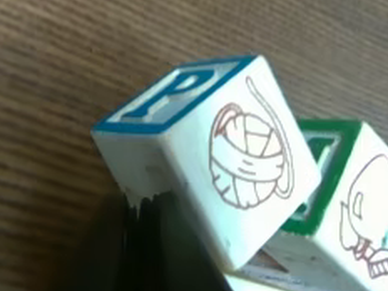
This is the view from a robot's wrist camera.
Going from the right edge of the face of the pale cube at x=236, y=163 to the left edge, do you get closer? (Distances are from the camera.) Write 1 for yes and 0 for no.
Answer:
1
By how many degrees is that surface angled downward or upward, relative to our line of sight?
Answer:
6° down
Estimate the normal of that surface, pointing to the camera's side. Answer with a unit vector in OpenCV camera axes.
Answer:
x=0.58, y=0.06, z=-0.81
